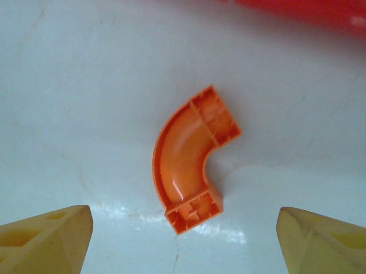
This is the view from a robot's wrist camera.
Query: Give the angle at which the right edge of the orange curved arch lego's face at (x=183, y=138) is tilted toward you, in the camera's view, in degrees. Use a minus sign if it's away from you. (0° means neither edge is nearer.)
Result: 19
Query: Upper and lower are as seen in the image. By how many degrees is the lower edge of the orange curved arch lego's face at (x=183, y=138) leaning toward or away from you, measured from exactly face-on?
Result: Away from me by 8°
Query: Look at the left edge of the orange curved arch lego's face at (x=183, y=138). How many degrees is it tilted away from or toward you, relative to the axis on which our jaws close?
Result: Away from me by 19°
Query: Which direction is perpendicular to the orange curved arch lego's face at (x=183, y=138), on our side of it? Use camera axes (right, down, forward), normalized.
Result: (-0.33, 0.12, -0.94)
